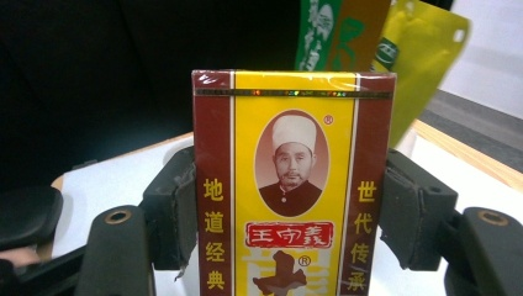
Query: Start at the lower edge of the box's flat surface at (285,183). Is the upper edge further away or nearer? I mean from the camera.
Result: Nearer.
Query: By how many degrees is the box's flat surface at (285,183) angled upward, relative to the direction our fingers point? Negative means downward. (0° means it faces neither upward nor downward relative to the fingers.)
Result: 5
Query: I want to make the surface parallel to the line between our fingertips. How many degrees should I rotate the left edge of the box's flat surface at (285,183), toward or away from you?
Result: 0°.
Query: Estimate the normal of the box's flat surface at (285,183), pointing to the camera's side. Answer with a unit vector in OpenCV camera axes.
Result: x=0.01, y=0.21, z=-0.98
